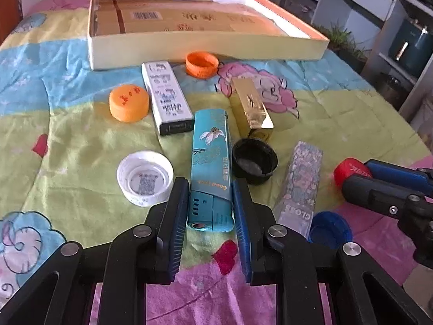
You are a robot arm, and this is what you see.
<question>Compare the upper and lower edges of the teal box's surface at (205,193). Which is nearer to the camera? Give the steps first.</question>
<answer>Normal (right, down, forward): [0.01, -0.49, -0.87]
Result: lower</answer>
